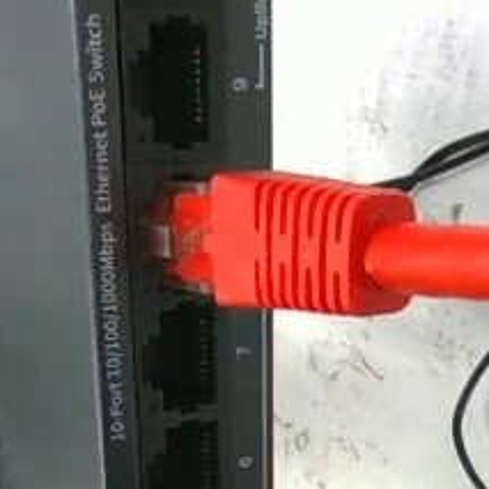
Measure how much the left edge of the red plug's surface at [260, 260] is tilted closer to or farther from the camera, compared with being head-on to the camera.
49° farther from the camera
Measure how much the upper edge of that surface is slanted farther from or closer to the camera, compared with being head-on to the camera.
9° closer to the camera
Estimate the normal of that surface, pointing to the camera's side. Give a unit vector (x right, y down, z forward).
x=-0.76, y=0.09, z=-0.64
